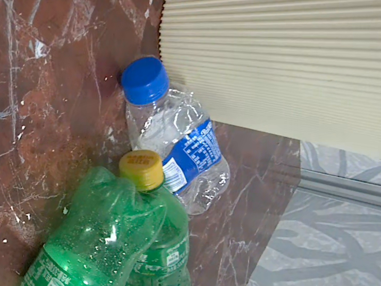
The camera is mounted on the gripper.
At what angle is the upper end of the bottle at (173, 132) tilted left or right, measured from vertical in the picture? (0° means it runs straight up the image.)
left by 32 degrees
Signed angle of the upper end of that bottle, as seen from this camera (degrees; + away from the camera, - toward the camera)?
-44
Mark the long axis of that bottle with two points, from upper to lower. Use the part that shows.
(130, 64) and (219, 204)
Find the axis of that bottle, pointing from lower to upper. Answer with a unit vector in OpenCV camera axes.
[-0.36, -0.62, -0.70]
